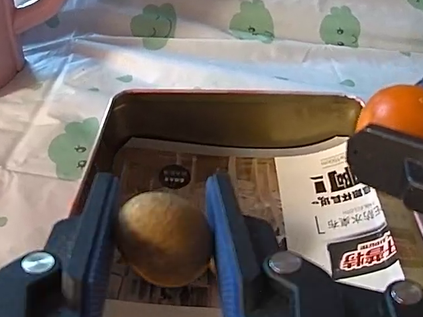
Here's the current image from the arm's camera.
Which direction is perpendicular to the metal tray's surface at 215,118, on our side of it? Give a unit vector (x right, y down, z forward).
x=0.00, y=0.67, z=-0.75
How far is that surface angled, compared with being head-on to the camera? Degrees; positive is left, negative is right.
-1
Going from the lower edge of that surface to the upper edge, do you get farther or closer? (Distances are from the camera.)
Closer.
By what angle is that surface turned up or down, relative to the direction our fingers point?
Down by 16°.
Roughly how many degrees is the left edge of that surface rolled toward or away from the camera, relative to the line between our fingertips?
Away from the camera by 6°.
